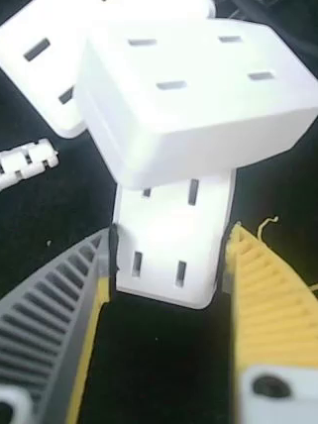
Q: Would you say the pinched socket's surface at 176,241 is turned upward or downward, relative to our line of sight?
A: down
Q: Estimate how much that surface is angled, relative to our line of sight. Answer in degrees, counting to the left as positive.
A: 6
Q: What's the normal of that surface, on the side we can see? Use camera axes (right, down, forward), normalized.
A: (-0.14, 0.16, -0.98)
